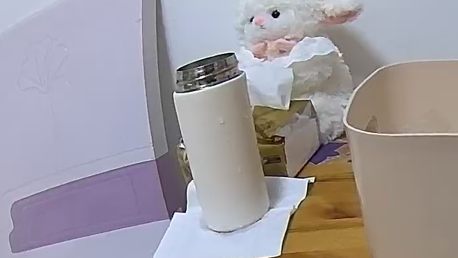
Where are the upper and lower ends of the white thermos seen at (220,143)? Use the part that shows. (206,57) and (239,229)
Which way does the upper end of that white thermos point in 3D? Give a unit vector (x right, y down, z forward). (-0.21, -0.94, -0.26)
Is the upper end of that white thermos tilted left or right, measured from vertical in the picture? Left.
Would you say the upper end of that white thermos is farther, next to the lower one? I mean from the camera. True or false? False.
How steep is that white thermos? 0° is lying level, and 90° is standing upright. 88°.
